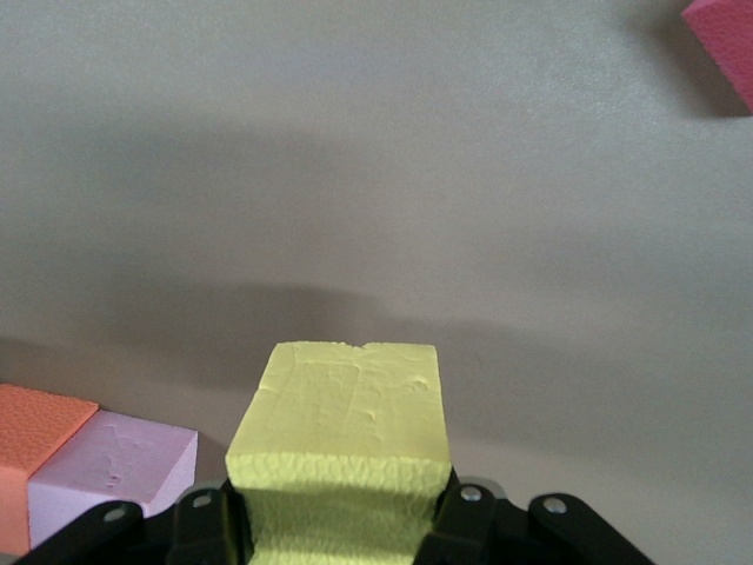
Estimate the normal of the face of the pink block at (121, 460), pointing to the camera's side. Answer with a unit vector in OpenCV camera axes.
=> x=0.21, y=-0.91, z=-0.35
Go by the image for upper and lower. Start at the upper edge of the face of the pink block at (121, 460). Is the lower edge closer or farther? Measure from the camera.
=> closer
